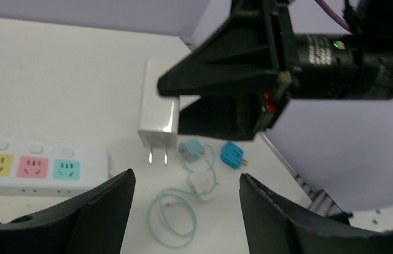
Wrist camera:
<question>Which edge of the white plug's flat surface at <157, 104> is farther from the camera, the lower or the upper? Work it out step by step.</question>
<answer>Normal (right, down, forward): [0.12, -0.26, -0.96]
Result: Upper</answer>
